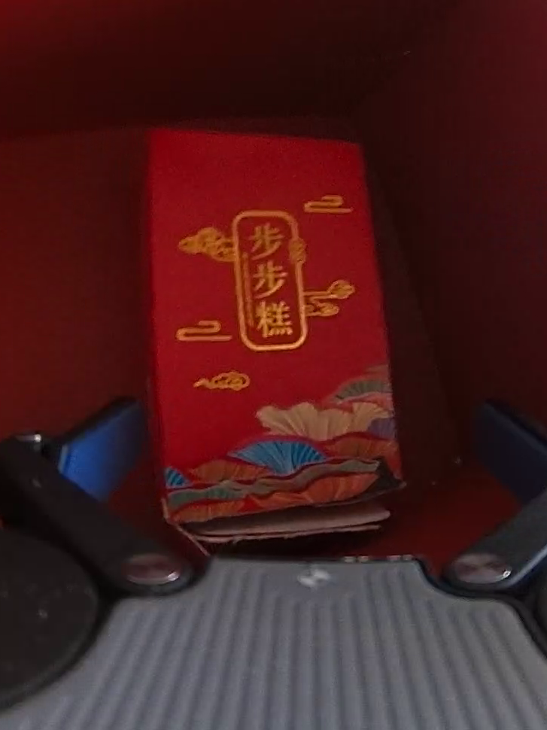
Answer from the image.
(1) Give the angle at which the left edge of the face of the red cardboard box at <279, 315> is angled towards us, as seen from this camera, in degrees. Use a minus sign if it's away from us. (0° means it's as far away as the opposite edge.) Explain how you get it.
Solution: Normal (right, down, forward): x=0.27, y=-0.06, z=-0.96
Result: 16
